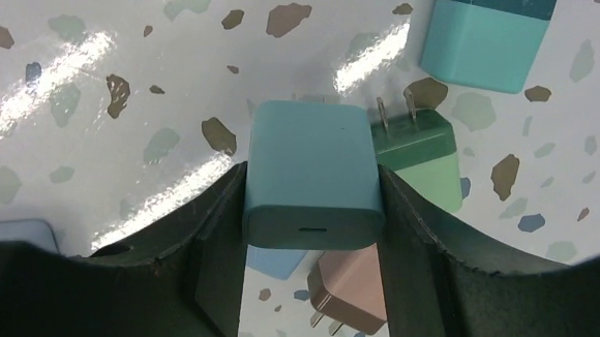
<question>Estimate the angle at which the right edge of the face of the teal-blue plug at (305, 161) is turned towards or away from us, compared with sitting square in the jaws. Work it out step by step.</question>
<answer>Normal (right, down, forward): [0.06, -0.61, -0.79]
Line between the fingertips: [1.00, 0.00, -0.04]
Result: 6 deg away</answer>
